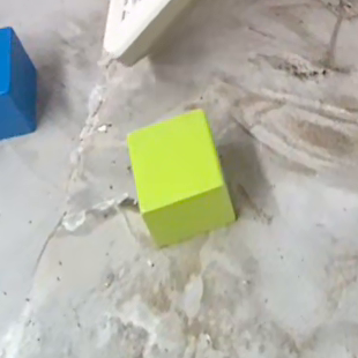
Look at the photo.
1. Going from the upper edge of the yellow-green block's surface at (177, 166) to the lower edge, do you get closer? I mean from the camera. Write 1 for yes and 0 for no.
1
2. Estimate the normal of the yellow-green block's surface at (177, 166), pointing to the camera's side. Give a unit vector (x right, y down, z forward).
(-0.20, -0.43, -0.88)
